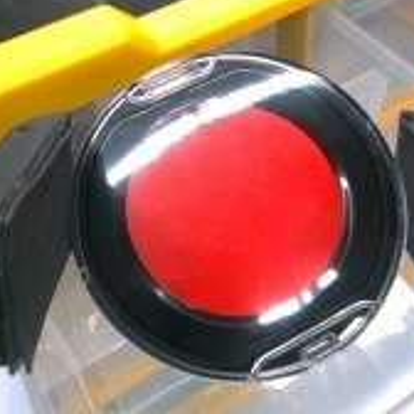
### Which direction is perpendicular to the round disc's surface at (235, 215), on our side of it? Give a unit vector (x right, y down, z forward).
[0.09, -0.17, -0.98]

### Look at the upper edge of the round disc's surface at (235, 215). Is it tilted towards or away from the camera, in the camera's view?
Away

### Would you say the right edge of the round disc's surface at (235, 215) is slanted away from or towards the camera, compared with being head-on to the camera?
Away

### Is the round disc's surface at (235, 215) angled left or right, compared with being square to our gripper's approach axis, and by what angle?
Right by 3°

